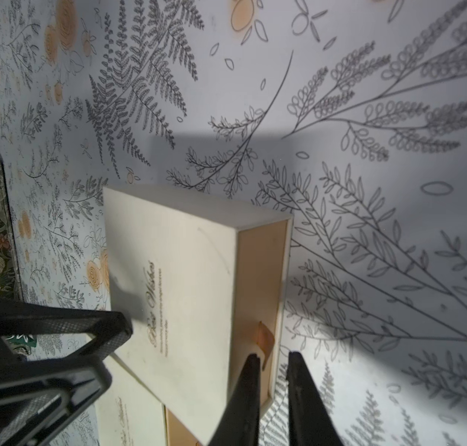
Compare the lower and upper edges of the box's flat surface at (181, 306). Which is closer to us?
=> Upper
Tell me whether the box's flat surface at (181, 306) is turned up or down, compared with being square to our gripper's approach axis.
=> Up
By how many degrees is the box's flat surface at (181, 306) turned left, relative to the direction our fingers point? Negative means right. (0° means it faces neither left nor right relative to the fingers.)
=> 35
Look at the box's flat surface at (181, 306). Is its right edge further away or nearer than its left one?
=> Nearer
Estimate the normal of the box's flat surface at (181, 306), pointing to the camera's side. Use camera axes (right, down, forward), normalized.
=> (-0.68, 0.13, -0.72)
